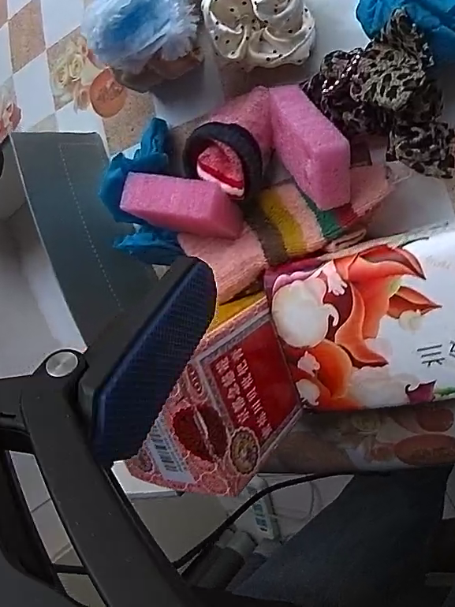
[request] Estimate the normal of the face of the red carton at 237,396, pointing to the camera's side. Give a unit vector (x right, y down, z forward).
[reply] [0.79, -0.09, -0.60]
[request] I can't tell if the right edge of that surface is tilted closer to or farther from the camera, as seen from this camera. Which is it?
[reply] farther from the camera
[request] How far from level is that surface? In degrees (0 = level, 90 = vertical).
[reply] 90°
